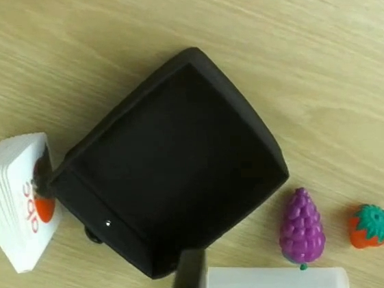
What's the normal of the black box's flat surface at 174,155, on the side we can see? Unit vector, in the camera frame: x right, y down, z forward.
x=-0.02, y=0.31, z=-0.95
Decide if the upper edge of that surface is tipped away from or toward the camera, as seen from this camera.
toward the camera
